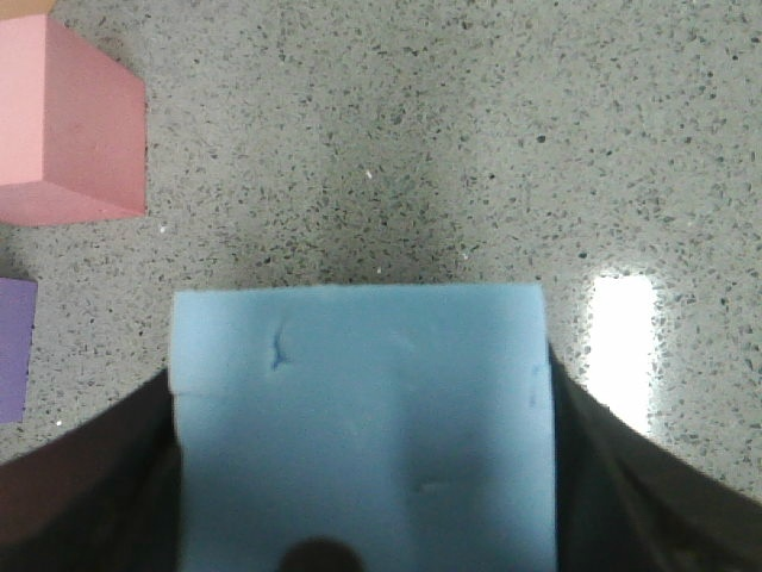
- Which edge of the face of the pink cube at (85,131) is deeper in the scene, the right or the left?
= the right edge
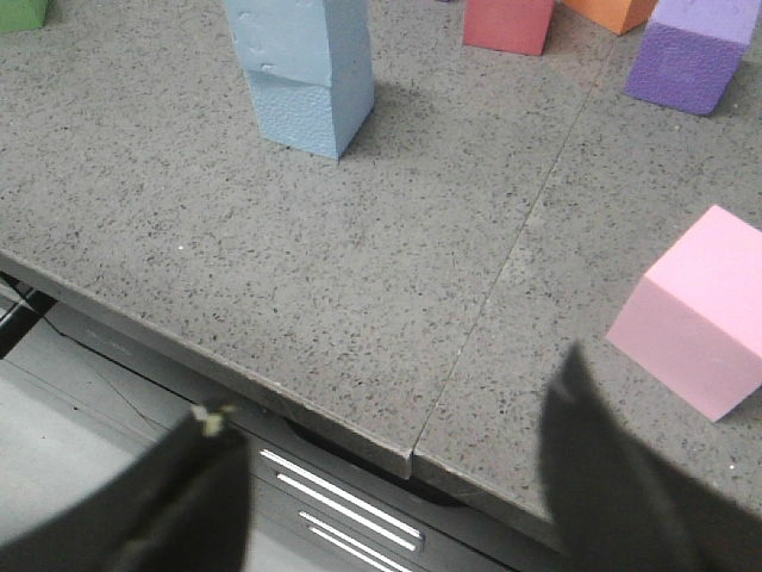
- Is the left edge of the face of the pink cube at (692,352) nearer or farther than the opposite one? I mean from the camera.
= farther
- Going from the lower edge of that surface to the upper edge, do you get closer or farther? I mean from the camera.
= closer
